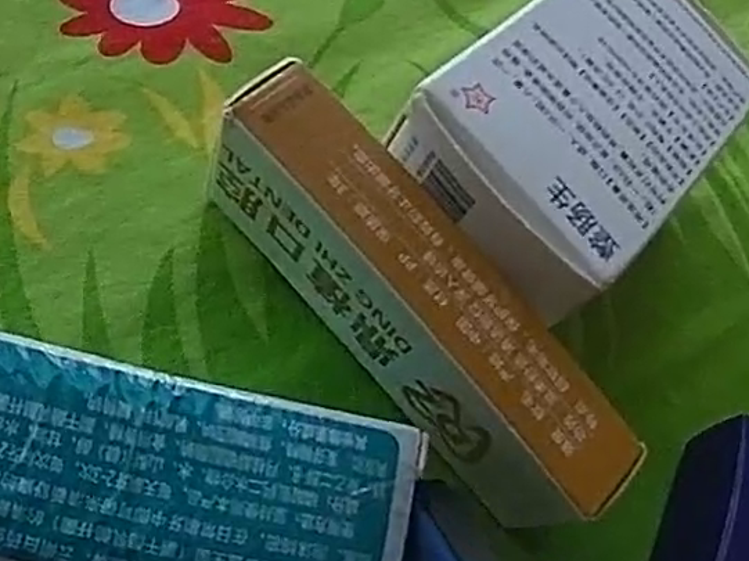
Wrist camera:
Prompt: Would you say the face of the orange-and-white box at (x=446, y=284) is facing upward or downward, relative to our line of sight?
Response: Upward.

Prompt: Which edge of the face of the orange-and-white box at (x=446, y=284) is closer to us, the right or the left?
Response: The left edge.

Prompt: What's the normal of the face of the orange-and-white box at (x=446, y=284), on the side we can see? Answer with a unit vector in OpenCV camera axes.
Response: x=0.30, y=-0.35, z=-0.89

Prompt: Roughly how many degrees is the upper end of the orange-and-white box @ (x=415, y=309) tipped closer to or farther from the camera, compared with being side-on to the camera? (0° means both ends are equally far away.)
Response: Farther from the camera by 2°.

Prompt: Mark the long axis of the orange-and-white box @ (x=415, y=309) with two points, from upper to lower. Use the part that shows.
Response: (x=223, y=105) and (x=596, y=520)

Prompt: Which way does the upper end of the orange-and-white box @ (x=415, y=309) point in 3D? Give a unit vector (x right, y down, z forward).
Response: x=-0.68, y=-0.73, z=0.09

